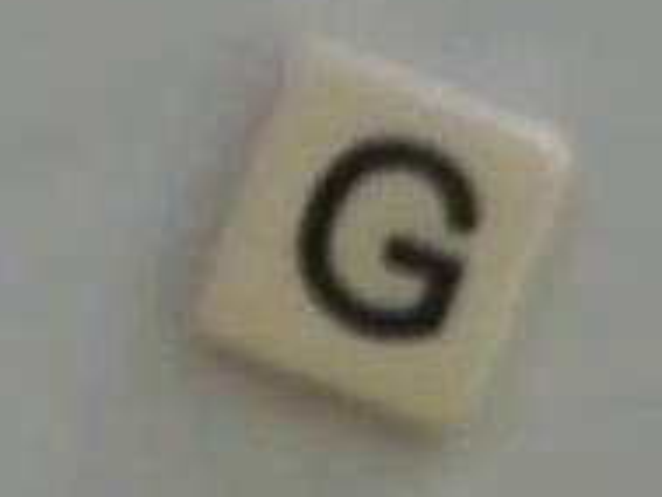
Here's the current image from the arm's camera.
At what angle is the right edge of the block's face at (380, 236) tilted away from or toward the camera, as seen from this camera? away from the camera by 3°
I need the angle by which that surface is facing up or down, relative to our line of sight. up by 2°
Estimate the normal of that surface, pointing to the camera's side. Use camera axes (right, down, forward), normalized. [0.03, -0.04, -1.00]
